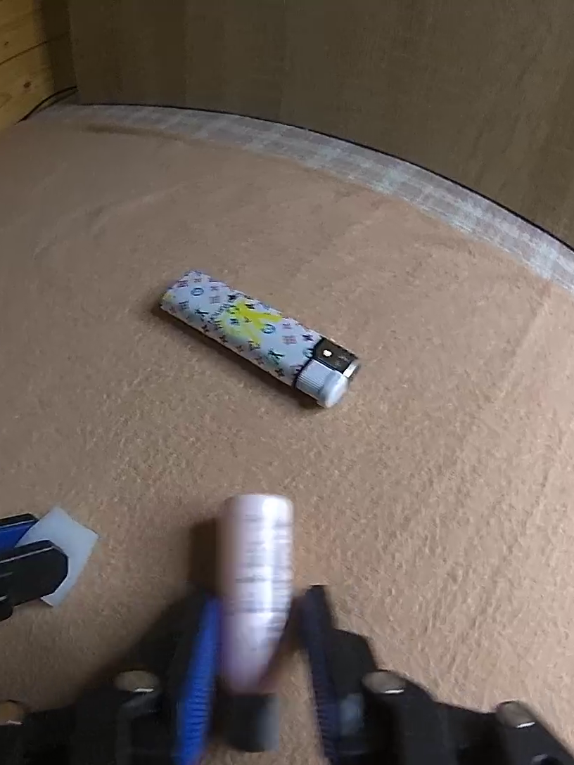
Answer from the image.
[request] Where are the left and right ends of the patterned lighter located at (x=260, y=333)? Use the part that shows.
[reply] (x=169, y=282) and (x=348, y=390)
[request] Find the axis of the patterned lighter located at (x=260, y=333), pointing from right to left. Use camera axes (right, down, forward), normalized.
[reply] x=-0.78, y=-0.52, z=0.35
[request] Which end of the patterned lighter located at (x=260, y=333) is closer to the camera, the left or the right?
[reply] right
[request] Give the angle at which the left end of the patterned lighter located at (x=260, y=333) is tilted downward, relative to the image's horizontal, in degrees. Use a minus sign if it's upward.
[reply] -31
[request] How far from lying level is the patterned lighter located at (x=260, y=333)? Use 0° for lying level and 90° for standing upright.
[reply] 0 deg
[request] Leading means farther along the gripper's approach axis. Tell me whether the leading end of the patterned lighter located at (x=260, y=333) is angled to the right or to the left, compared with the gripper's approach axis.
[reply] left
